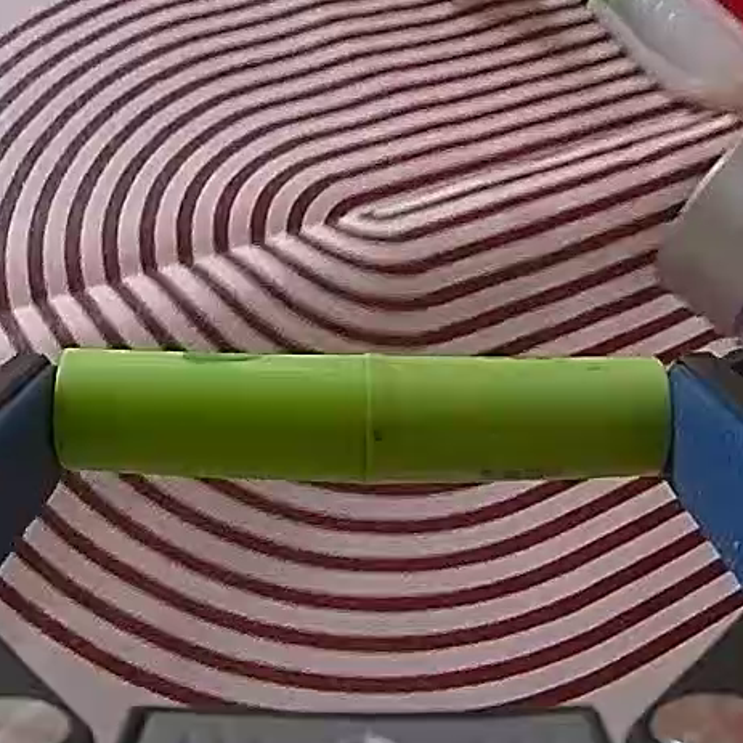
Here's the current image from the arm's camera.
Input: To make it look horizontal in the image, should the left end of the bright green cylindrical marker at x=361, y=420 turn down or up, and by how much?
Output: 0°
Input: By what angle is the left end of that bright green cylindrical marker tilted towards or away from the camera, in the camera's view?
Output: towards by 2°
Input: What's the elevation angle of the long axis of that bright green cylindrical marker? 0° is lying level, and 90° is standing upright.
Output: 5°
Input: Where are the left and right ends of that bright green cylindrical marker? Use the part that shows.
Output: x=53, y=411 and x=668, y=413
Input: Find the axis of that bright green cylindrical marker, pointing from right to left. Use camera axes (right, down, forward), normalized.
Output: [-1.00, 0.00, -0.05]
